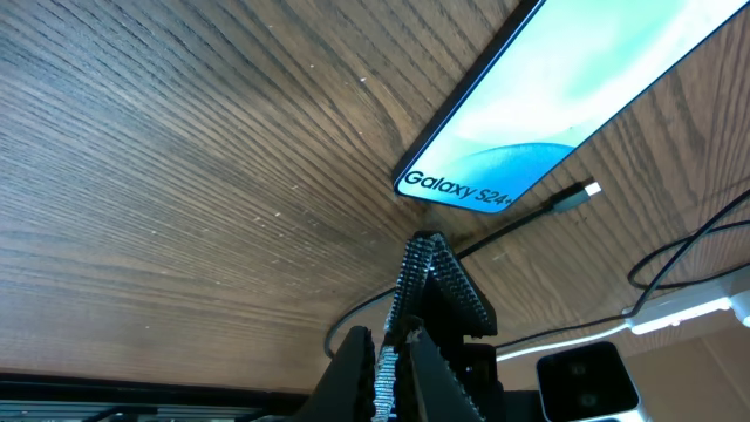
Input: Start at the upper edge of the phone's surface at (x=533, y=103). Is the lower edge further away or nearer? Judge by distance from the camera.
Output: further away
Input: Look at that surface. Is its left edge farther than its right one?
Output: no
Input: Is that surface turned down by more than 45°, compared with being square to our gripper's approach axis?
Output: no
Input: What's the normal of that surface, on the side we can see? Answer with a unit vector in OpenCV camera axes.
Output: [0.16, 0.80, -0.58]
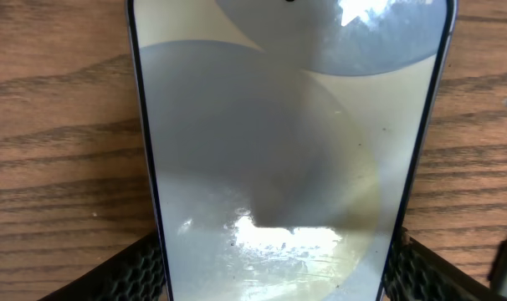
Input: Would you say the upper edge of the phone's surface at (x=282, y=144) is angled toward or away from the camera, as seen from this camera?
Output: toward
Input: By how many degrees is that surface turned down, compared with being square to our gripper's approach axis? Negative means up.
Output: -4
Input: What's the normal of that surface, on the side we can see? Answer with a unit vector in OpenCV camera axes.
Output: [-0.06, 0.38, -0.92]
